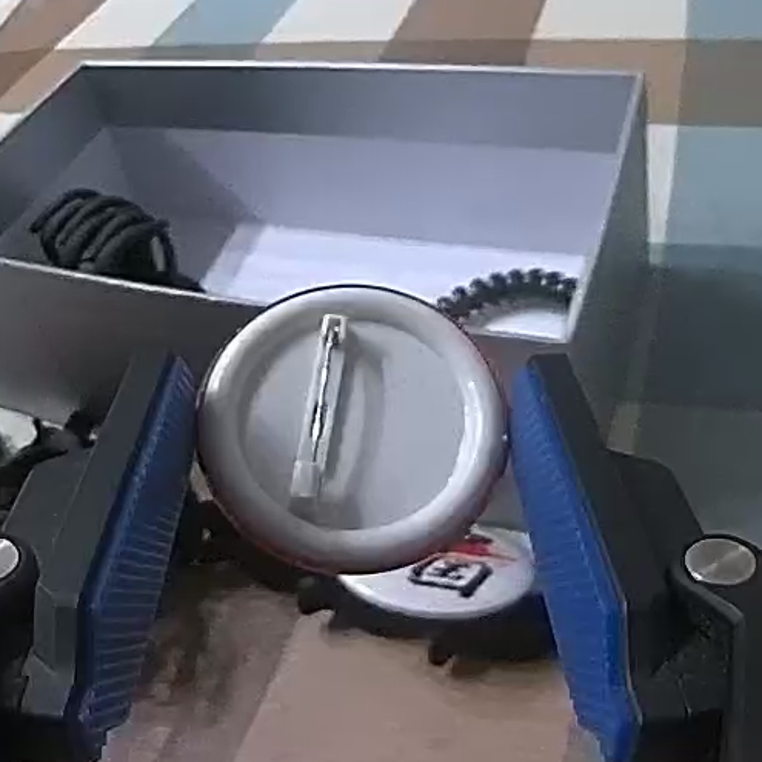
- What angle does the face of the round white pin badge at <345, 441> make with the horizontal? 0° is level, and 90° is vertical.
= 23°.
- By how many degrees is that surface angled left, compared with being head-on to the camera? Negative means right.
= 3
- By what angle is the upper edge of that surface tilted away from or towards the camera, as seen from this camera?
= 18° away.
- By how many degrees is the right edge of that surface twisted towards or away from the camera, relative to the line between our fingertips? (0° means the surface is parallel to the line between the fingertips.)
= 3° towards.
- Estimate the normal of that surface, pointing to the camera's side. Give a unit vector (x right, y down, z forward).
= [-0.02, -0.36, -0.93]
